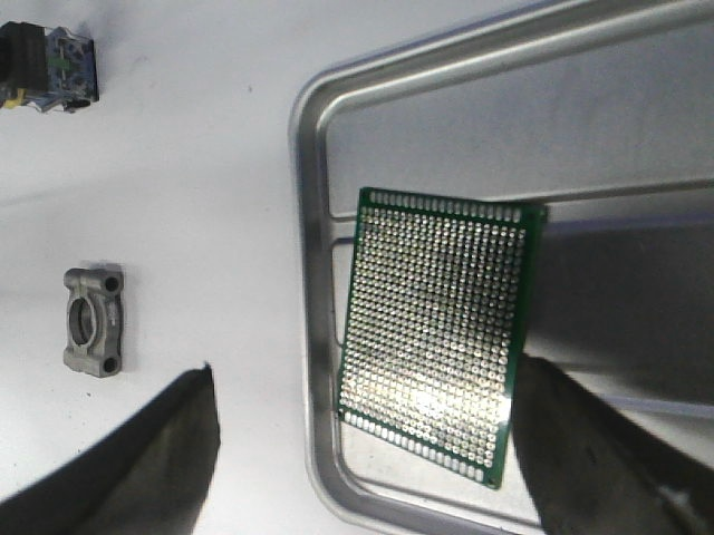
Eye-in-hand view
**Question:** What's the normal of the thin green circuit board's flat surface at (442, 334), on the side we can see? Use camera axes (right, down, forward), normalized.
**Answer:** (-0.60, 0.05, -0.80)

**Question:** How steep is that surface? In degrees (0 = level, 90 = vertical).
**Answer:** 1 deg

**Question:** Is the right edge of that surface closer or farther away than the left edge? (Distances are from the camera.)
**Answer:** Closer

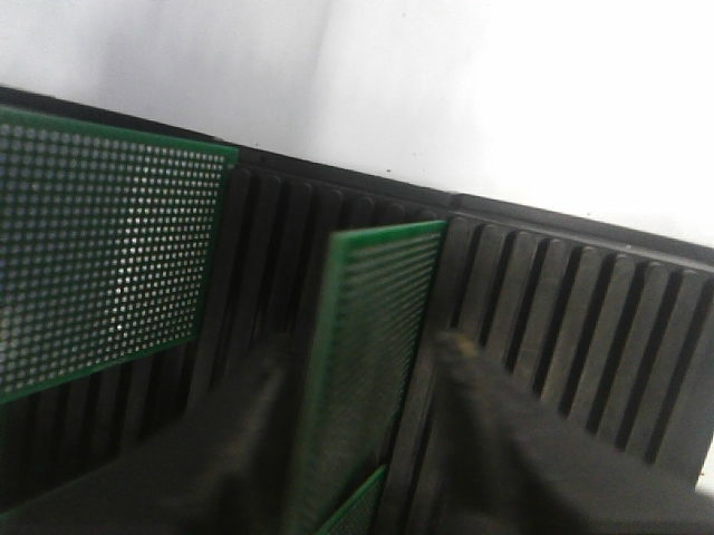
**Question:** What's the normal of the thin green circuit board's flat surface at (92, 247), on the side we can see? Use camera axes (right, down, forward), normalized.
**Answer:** (0.90, 0.26, -0.35)

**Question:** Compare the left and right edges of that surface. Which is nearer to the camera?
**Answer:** The left edge

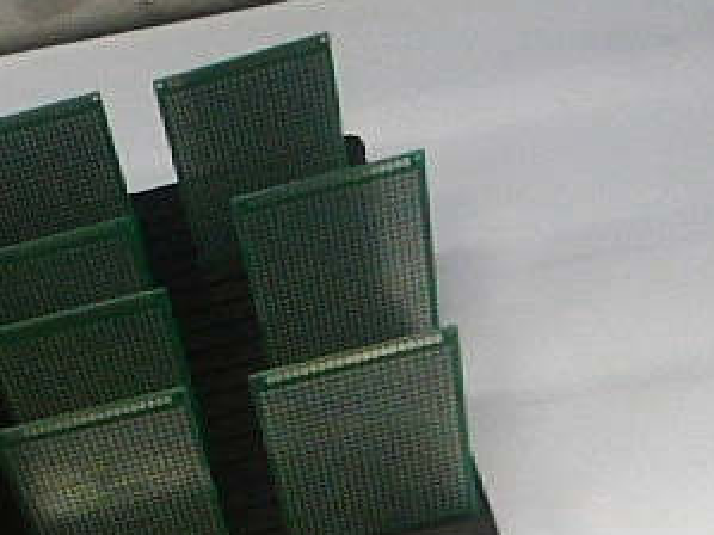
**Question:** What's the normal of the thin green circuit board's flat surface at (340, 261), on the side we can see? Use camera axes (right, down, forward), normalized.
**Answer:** (0.25, 0.55, -0.79)

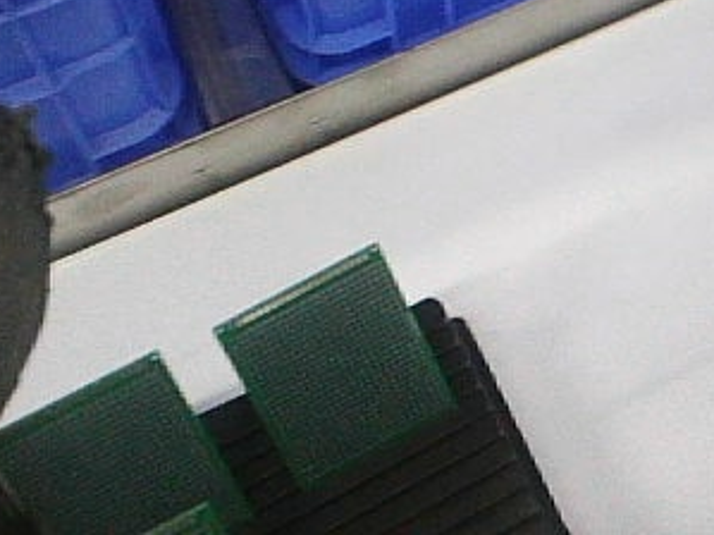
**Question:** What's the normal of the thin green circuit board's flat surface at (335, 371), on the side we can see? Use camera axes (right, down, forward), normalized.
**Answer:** (0.25, 0.52, -0.81)

